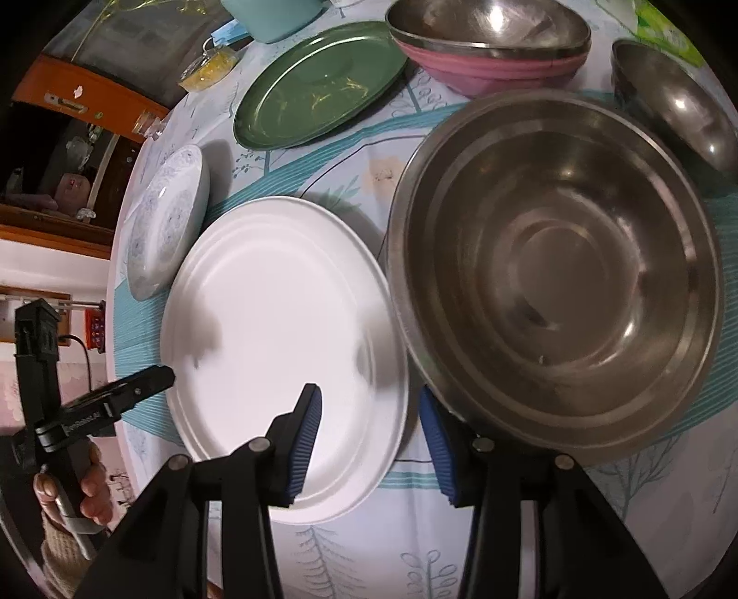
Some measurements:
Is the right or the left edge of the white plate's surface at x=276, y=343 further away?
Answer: The left edge
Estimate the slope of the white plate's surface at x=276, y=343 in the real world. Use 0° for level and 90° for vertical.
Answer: 2°
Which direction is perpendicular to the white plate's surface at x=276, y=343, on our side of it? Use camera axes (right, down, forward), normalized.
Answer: (-0.36, -0.11, -0.93)
